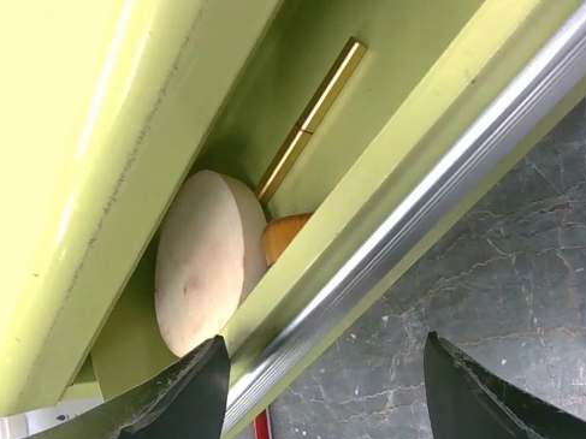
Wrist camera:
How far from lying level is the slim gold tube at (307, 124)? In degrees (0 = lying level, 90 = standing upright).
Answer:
1°
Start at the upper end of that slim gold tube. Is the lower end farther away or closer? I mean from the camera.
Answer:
Farther away
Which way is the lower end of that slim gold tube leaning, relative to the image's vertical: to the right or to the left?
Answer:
To the left
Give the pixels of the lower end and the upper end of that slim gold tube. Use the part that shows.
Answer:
(258, 201) and (360, 41)
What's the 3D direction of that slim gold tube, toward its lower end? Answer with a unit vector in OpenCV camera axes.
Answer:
[-0.51, 0.72, 0.48]
